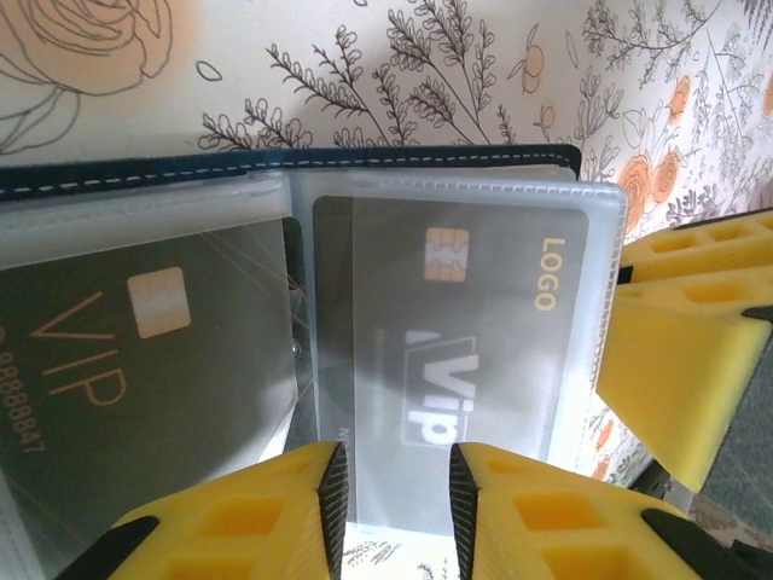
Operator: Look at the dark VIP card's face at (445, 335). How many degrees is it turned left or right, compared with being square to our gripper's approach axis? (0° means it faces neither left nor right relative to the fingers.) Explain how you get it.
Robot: Normal (right, down, forward): x=-0.24, y=0.33, z=-0.91
Fingers: x=0.01, y=-0.43, z=0.90
Result: 13 degrees left
